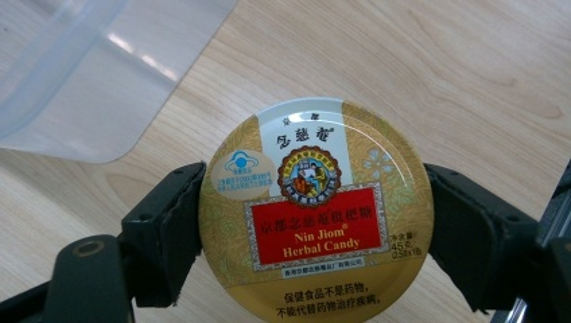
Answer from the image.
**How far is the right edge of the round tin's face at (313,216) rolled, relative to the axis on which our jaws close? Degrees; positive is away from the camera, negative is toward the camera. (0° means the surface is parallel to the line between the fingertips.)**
0

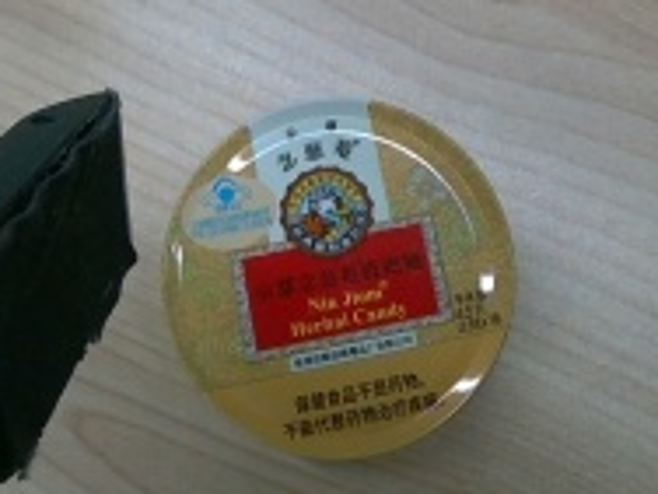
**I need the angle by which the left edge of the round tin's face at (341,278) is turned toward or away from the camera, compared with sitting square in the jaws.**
1 deg toward

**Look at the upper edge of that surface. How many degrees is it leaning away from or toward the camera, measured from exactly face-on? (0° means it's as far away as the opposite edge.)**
0 deg

